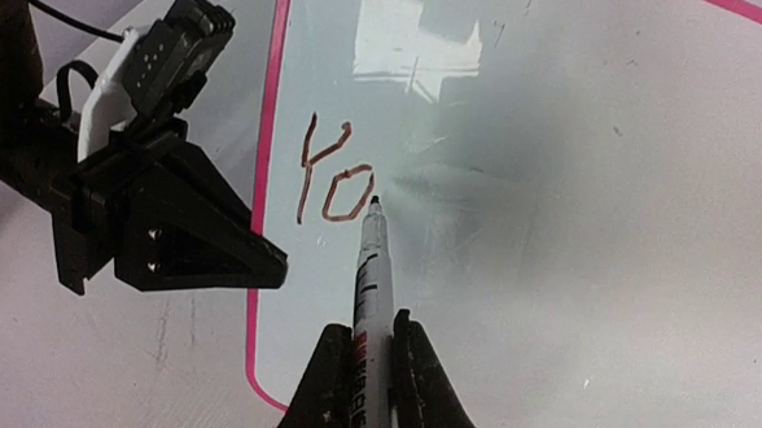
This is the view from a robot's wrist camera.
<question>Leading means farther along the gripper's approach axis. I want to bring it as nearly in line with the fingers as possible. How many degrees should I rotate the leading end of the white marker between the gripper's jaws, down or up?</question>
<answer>turn it 15° up</answer>
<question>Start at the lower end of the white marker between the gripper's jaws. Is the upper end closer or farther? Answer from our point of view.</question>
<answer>farther</answer>
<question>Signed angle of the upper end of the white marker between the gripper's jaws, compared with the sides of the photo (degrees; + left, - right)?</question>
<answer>-1</answer>
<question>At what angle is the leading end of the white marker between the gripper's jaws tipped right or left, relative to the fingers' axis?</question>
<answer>1° right</answer>
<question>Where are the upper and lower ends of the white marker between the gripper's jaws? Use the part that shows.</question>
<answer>374,196 and 371,427</answer>
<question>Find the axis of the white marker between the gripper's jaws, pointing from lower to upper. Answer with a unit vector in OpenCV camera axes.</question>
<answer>[-0.01, -0.40, 0.92]</answer>
